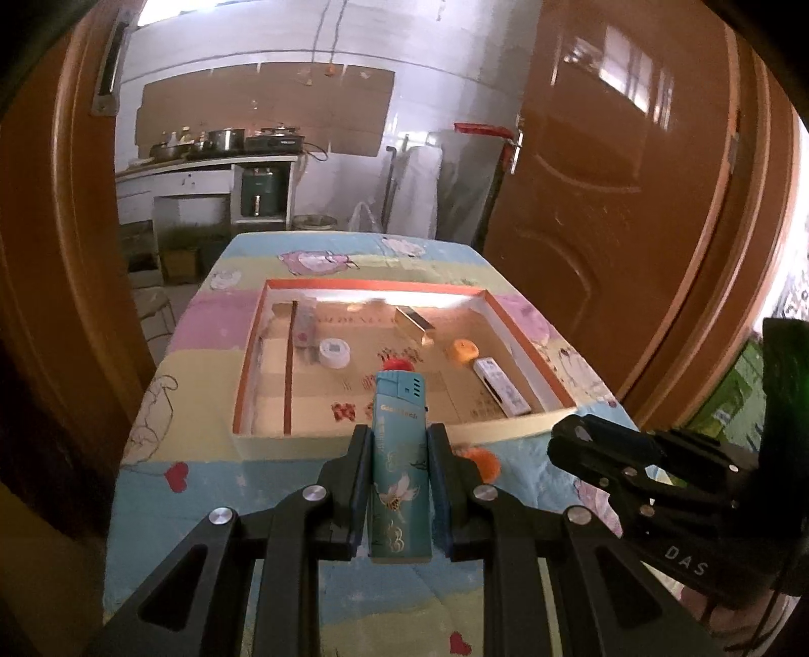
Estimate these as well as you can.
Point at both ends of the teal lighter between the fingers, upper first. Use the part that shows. x=403, y=370 and x=397, y=562
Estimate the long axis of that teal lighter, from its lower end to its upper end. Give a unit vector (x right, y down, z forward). x=0.02, y=-0.75, z=0.66
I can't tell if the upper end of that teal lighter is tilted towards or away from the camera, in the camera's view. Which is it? away from the camera
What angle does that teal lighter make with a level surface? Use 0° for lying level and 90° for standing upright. 14 degrees
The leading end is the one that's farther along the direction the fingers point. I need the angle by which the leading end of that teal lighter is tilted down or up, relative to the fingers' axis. up by 38 degrees
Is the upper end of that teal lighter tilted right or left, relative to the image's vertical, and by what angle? right by 2 degrees
